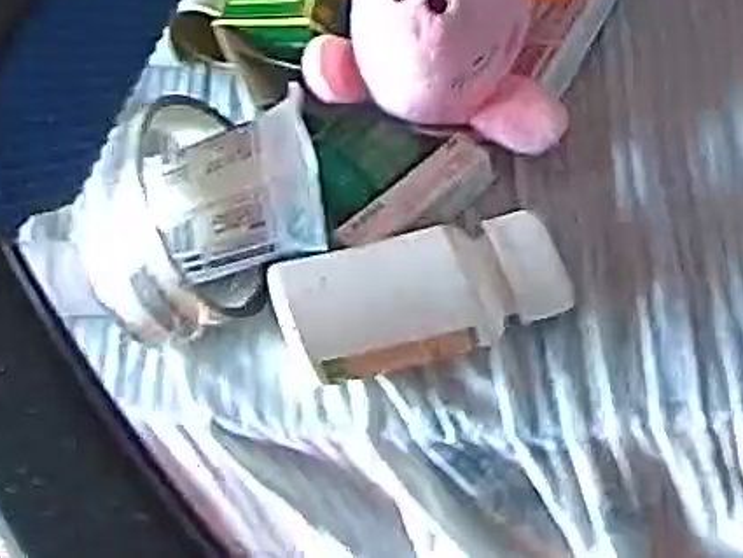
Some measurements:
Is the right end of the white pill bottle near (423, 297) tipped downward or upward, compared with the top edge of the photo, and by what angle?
Up by 17°
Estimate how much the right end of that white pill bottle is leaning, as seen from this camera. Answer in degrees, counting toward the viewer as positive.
-5
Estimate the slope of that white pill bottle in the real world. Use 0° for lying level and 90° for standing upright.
8°
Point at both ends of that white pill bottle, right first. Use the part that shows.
(562, 250) and (281, 335)
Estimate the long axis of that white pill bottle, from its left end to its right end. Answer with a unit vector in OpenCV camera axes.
x=0.94, y=-0.33, z=0.05
